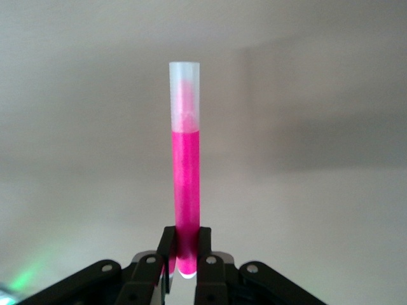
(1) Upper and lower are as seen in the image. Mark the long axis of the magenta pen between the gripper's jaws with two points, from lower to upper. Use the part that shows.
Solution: (188, 278) and (184, 62)
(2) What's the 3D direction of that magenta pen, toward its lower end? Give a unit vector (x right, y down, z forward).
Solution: x=0.01, y=0.98, z=0.22
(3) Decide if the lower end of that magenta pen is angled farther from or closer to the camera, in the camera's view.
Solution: Farther.
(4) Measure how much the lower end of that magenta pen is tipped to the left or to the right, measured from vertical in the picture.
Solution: Right by 1 degree.
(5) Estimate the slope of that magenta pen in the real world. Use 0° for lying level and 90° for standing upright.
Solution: 22 degrees.
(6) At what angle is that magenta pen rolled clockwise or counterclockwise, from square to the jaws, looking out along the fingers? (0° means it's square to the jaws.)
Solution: 0 degrees.
